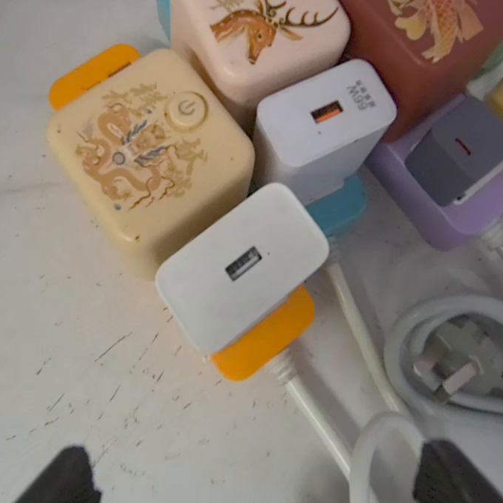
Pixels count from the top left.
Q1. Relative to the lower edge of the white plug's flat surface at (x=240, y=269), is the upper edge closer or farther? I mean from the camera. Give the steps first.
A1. Normal (right, down, forward): (0.07, -0.24, -0.97)
Result: Farther

